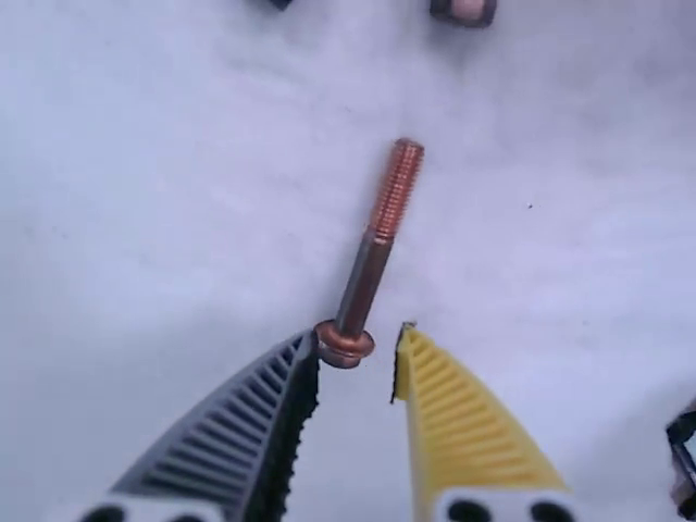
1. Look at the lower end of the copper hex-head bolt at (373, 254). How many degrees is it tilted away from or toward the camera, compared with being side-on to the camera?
away by 17 degrees
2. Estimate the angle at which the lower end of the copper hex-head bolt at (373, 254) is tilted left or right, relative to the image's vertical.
left by 19 degrees
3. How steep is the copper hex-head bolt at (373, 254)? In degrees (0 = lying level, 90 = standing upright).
4 degrees
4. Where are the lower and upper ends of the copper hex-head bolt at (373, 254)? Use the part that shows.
(334, 366) and (413, 140)
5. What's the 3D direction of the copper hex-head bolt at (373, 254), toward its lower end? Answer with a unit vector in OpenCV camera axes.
x=-0.30, y=0.90, z=0.31
